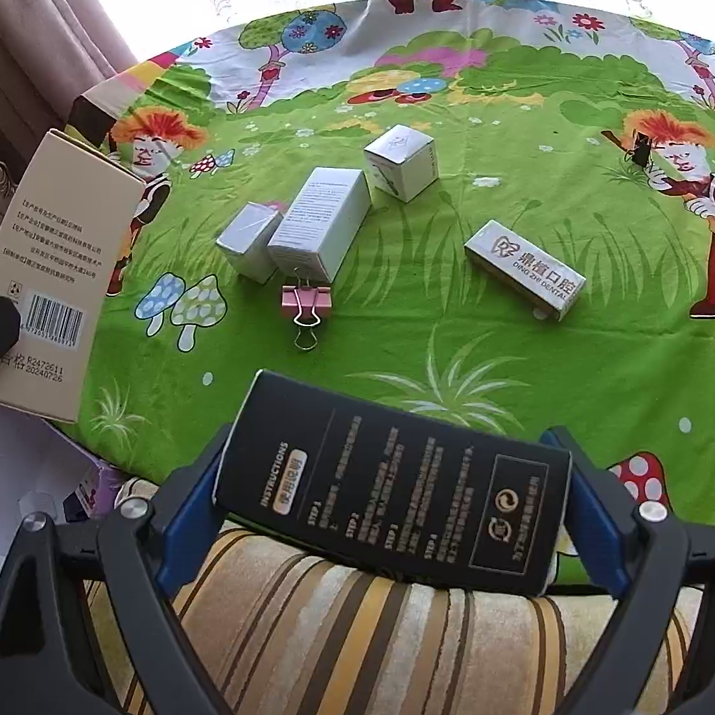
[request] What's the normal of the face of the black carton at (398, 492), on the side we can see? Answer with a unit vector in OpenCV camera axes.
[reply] (-0.10, -0.39, -0.92)
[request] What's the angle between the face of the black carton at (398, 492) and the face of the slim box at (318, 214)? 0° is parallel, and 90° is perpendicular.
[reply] 8°
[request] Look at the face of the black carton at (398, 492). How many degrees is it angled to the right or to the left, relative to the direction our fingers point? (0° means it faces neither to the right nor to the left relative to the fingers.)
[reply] 1° left
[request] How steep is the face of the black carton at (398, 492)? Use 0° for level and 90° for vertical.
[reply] 9°
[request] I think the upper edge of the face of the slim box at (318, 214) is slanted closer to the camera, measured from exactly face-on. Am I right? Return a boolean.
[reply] false
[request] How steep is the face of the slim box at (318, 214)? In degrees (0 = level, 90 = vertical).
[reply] 1°
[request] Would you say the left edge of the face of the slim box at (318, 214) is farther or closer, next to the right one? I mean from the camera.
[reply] farther
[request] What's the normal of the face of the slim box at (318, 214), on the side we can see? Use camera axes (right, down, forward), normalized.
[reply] (-0.24, -0.40, -0.89)
